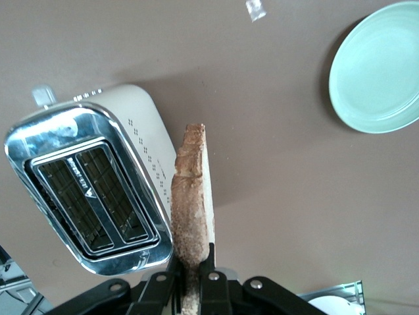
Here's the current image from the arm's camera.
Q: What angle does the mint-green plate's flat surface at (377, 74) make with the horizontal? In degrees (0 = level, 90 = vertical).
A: 1 deg
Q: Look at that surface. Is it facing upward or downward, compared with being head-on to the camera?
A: Downward
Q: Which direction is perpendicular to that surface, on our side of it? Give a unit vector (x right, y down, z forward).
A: x=0.01, y=0.38, z=-0.92
